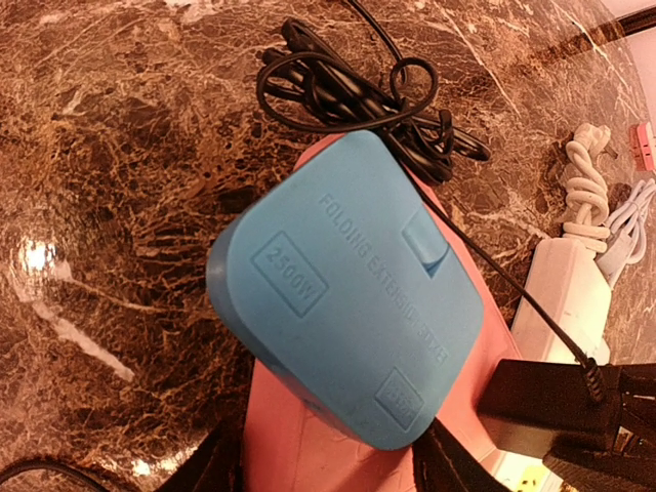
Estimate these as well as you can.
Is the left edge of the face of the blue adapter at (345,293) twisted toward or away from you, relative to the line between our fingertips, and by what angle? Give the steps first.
Normal (right, down, forward): [0.52, -0.15, -0.84]
Line between the fingertips: [1.00, -0.02, 0.01]
Result: Toward me by 31 degrees.
